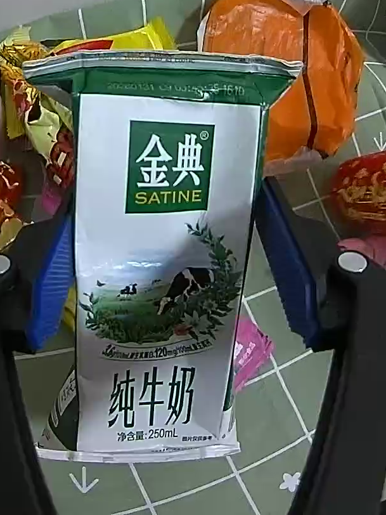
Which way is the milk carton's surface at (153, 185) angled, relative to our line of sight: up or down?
down

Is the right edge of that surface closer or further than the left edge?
further

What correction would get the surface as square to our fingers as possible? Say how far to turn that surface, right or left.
turn it 10° left

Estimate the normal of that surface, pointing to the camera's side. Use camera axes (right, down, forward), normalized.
[0.24, 0.40, -0.88]

